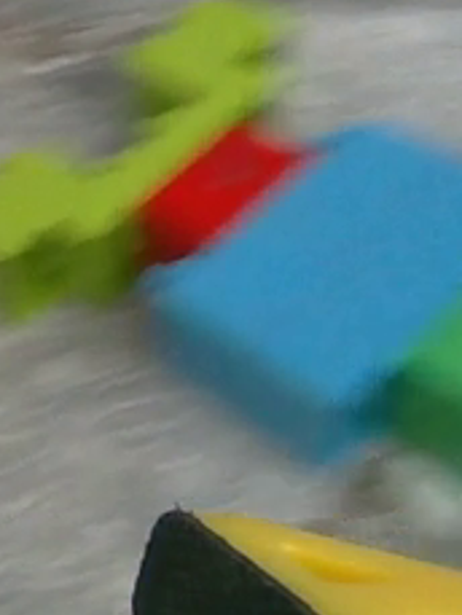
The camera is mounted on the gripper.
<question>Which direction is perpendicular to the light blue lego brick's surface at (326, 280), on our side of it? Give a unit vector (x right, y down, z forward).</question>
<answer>(0.01, -0.54, -0.84)</answer>
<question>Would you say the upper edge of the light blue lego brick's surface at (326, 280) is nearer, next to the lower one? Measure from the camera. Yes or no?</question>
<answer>No.</answer>
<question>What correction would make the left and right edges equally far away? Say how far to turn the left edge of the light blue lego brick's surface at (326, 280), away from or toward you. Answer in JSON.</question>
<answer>{"turn": "away", "degrees": 4}</answer>
